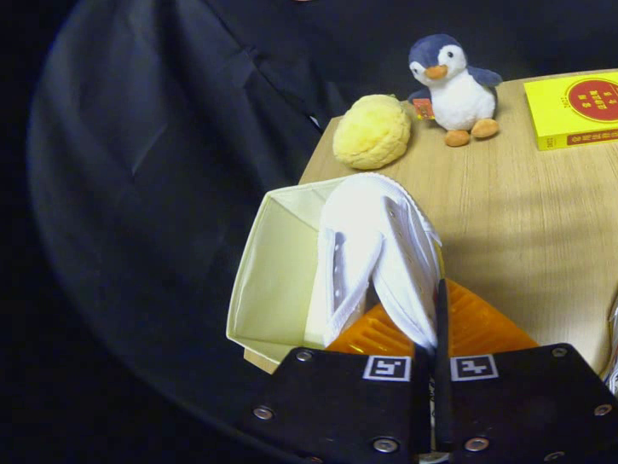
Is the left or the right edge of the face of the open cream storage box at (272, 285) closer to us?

The left edge

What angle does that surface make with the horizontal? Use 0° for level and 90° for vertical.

90°

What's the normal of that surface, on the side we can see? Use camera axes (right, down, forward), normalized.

[0.70, 0.01, -0.72]

